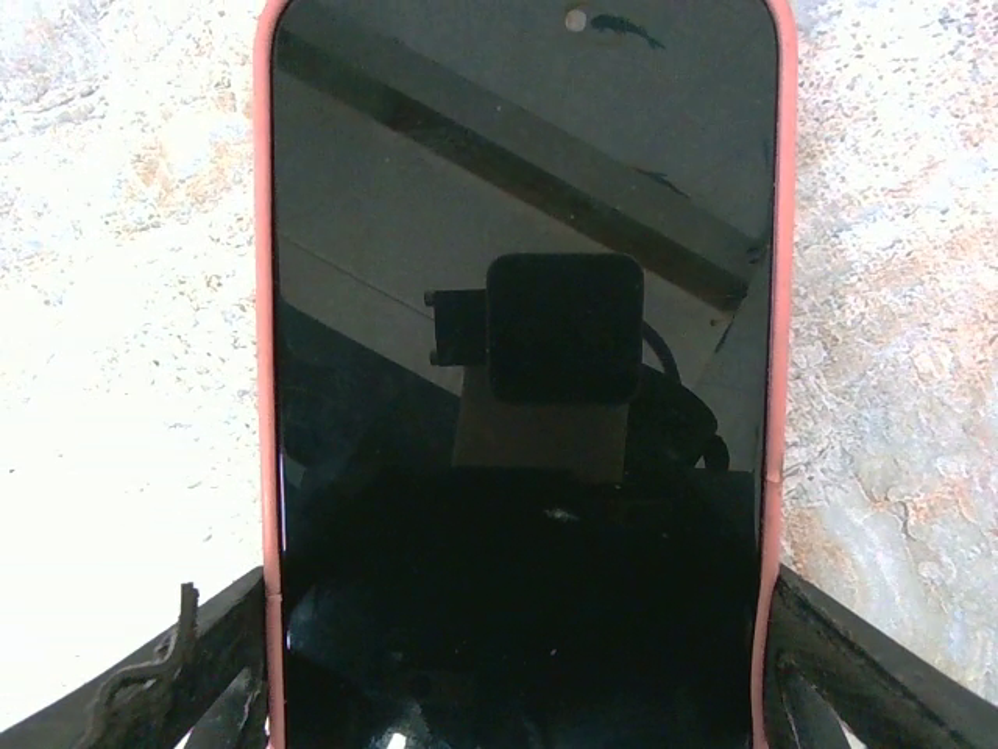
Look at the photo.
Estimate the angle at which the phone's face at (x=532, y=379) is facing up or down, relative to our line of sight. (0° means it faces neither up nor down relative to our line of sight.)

Down by 2°

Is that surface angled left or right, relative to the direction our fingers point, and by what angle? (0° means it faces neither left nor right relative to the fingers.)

Left by 2°

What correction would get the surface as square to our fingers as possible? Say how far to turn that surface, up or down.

Turn it down by 24°

